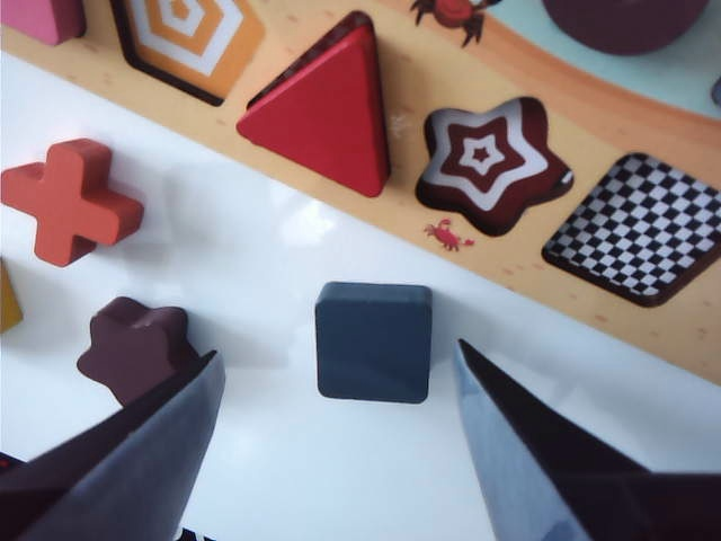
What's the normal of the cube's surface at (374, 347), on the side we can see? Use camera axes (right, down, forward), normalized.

[-0.10, 0.36, -0.93]

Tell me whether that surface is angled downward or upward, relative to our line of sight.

Down.

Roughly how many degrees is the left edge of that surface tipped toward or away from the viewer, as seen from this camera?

Away by 5°.

